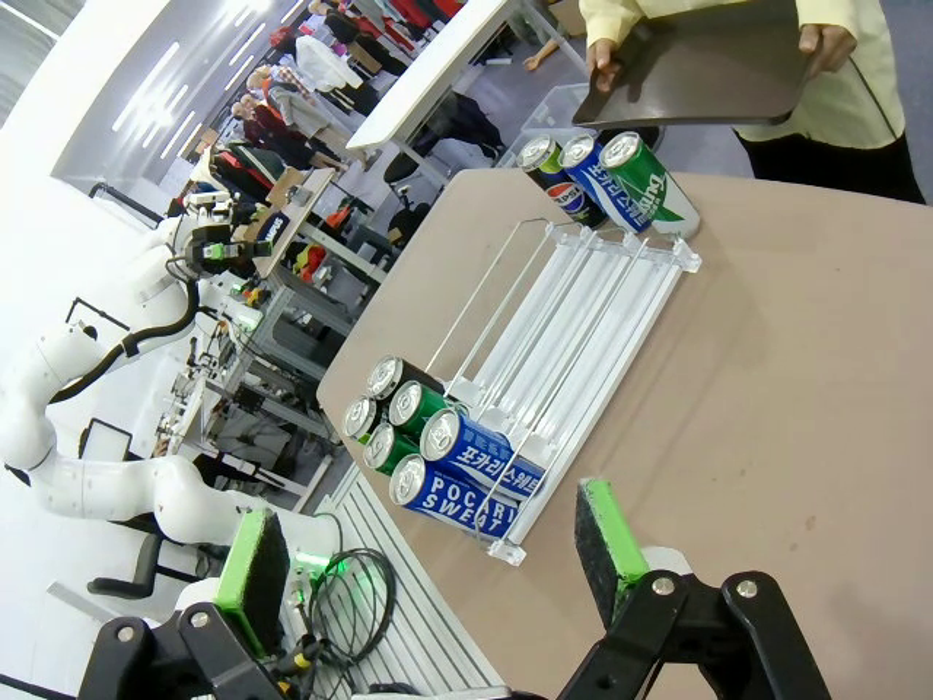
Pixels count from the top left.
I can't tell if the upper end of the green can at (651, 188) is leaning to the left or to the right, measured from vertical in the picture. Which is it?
to the left
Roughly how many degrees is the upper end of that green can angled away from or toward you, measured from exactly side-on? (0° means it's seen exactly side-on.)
26 deg toward me
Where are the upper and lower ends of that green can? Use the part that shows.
(611, 140) and (690, 236)
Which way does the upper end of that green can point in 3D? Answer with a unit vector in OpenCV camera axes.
(-0.72, -0.57, -0.39)
